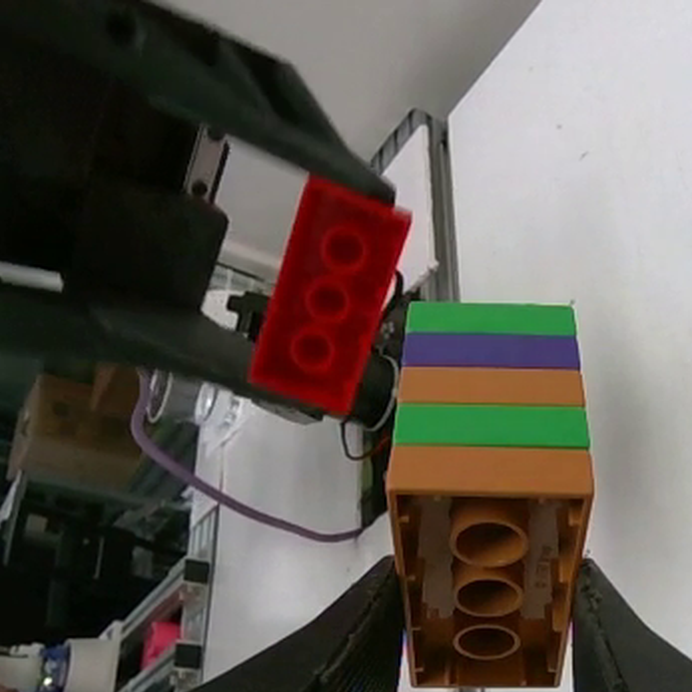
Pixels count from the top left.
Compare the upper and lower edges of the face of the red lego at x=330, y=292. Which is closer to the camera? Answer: Upper.
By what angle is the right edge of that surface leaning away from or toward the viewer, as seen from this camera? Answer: 6° toward.
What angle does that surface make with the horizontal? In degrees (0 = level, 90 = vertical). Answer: 68°.
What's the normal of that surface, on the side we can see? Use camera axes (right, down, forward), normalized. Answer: [-0.09, 0.22, -0.97]
